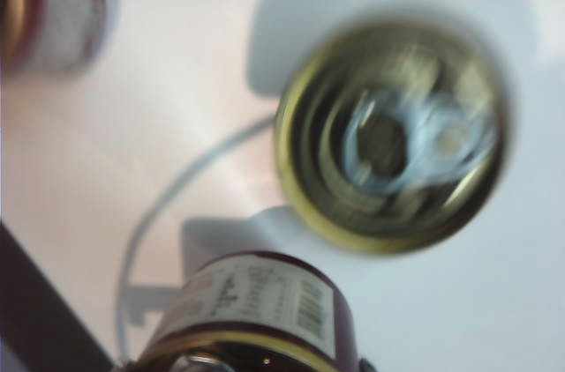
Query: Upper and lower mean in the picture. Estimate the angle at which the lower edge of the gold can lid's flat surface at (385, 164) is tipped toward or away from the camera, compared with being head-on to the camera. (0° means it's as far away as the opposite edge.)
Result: 11 deg away
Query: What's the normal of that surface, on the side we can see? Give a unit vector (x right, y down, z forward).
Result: [-0.15, 0.24, -0.96]
